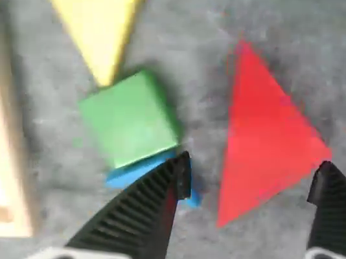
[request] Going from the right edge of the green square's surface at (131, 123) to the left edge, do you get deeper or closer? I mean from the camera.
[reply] Deeper
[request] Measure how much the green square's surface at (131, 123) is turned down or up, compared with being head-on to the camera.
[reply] 20 deg down
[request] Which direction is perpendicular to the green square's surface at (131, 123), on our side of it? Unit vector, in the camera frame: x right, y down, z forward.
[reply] x=-0.22, y=0.34, z=-0.91
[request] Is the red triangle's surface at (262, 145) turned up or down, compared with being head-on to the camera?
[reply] Down
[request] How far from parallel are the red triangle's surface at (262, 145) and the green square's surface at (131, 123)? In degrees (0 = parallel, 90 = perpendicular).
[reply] 6 deg
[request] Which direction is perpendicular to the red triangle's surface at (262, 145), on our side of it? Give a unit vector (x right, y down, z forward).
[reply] x=-0.19, y=0.43, z=-0.88
